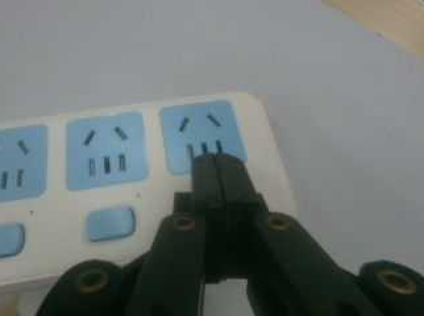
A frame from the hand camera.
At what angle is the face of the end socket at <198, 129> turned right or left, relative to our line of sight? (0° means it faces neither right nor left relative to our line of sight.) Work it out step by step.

Normal (right, down, forward): (0.12, -0.42, -0.90)
Result: right by 5 deg

